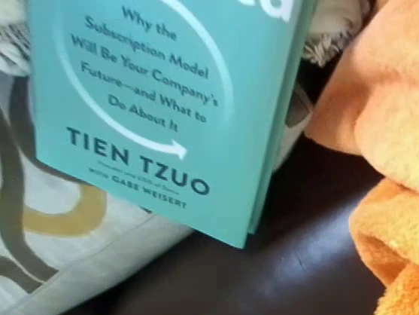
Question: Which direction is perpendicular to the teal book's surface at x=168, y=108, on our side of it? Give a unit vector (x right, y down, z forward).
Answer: (-0.49, 0.47, -0.74)

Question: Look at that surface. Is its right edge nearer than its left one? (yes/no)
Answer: Yes.

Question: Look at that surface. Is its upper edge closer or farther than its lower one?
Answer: Closer.

